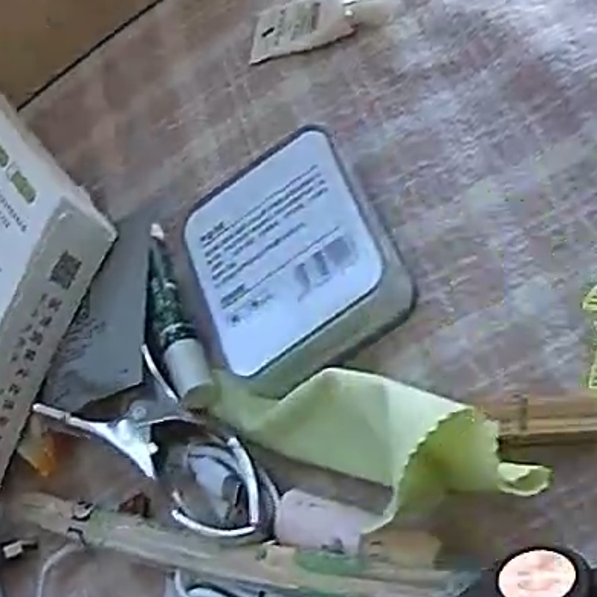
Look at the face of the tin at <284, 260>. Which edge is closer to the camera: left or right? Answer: right
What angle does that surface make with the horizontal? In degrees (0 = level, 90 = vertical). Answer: 1°
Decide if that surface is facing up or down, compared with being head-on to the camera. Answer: up
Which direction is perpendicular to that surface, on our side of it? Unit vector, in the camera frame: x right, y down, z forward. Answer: (-0.50, -0.32, -0.81)
